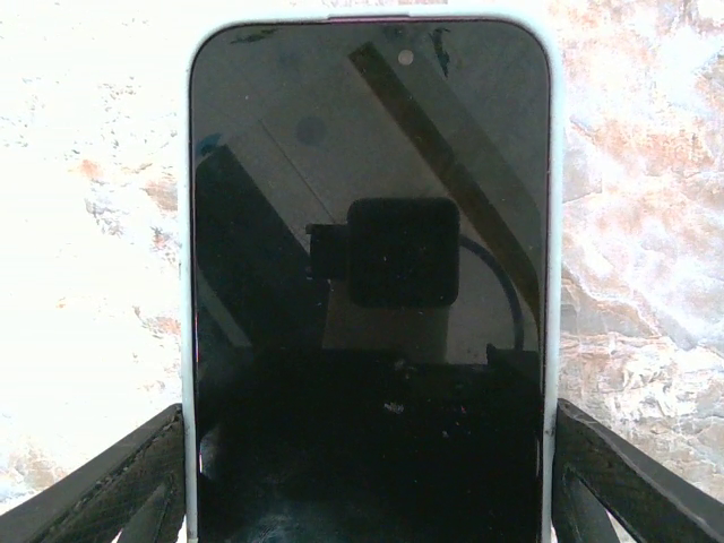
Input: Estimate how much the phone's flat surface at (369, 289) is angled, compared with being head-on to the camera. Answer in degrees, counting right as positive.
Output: -1
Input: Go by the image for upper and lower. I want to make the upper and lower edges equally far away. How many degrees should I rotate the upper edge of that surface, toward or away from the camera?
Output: turn it 4° away from the camera
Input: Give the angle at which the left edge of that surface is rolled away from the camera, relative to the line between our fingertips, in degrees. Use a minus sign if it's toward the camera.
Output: 2
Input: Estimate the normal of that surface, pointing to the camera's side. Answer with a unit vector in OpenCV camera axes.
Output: [-0.03, 0.02, -1.00]
